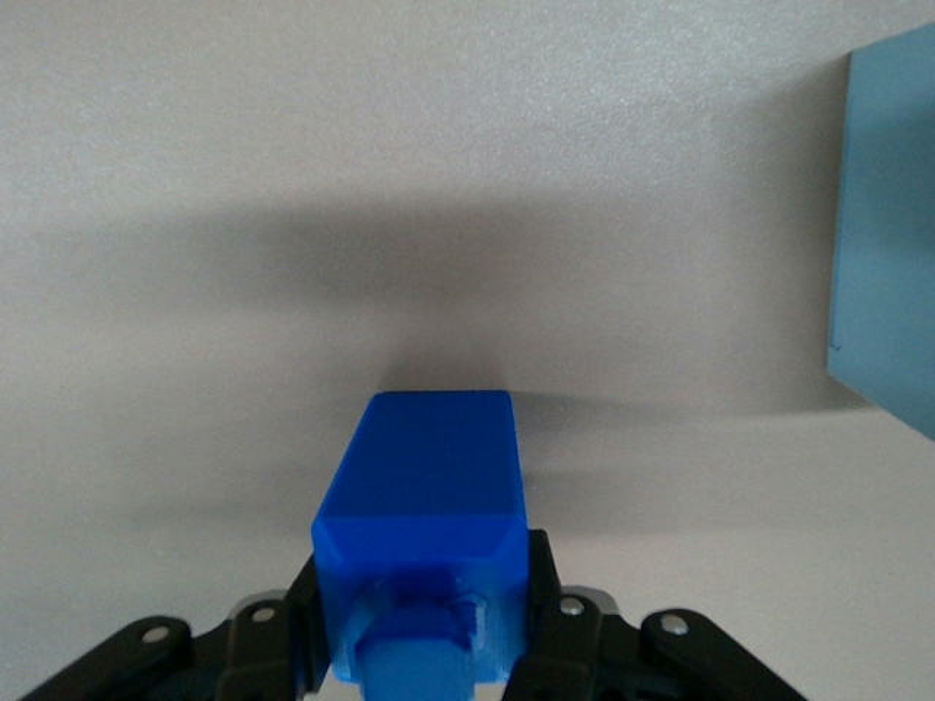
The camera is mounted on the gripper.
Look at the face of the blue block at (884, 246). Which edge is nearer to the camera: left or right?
the right edge
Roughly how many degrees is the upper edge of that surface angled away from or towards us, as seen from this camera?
towards us by 4 degrees
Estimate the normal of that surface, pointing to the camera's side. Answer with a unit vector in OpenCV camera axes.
x=-0.99, y=0.08, z=0.10
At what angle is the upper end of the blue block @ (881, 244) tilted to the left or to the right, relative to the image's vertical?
to the right by 2 degrees
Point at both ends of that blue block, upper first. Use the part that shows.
(891, 36) and (874, 432)
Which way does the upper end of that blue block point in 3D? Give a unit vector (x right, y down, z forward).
x=-0.10, y=-0.98, z=-0.18
